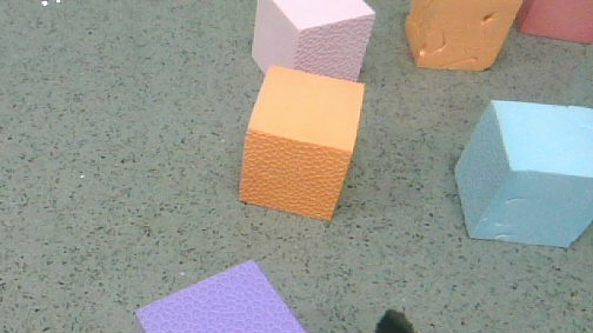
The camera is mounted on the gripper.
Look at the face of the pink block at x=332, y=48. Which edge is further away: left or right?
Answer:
right
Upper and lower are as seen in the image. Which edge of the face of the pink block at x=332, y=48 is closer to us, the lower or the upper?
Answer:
upper
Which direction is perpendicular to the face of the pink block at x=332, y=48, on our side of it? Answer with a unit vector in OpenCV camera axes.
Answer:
(0.46, 0.65, -0.60)
